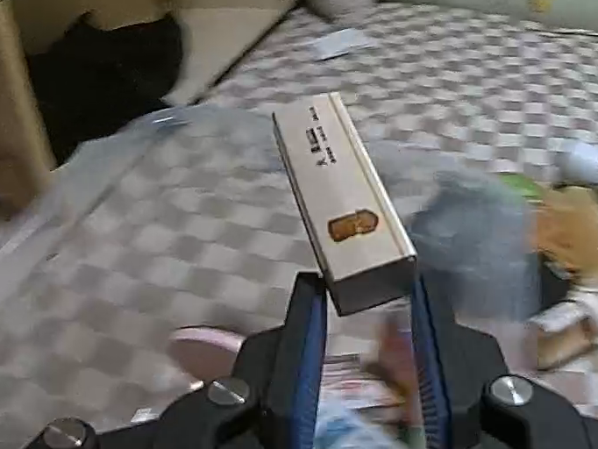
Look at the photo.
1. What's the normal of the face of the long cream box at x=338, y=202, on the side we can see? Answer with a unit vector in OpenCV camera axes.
x=-0.15, y=-0.53, z=-0.83
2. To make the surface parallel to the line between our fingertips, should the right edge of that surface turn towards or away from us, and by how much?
turn it away from us by 4 degrees
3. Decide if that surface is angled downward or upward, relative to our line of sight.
up
